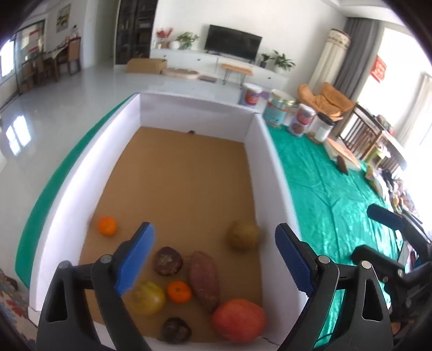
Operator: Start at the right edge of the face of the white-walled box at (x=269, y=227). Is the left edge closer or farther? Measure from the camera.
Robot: farther
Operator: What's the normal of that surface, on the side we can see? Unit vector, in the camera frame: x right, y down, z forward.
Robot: (-0.98, -0.15, -0.15)
